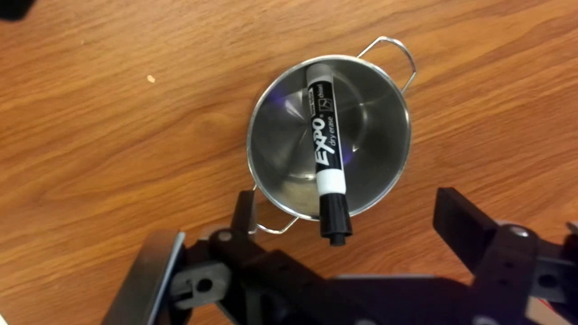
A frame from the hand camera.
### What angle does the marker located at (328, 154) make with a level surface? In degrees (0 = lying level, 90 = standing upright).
38 degrees

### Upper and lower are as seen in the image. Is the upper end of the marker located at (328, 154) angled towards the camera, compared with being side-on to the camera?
no

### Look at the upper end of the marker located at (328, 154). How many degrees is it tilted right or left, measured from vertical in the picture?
6 degrees left

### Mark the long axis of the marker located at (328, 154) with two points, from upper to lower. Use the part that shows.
(319, 63) and (338, 245)

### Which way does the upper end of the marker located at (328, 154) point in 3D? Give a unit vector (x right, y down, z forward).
(-0.05, -0.92, 0.38)

